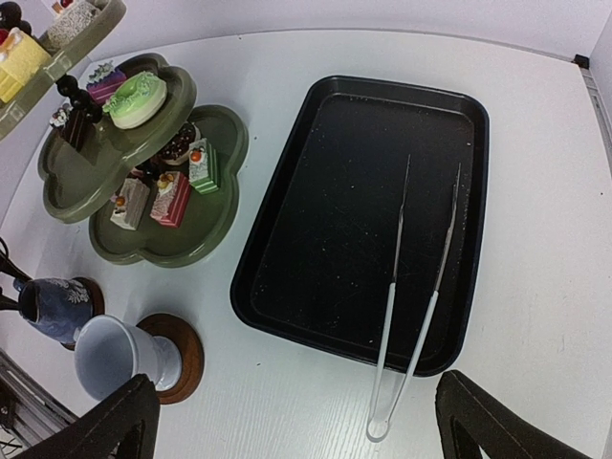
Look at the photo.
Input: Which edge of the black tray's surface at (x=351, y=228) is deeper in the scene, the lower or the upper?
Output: upper
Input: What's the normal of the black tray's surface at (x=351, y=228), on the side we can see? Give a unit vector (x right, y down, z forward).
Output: (-0.20, -0.37, -0.91)
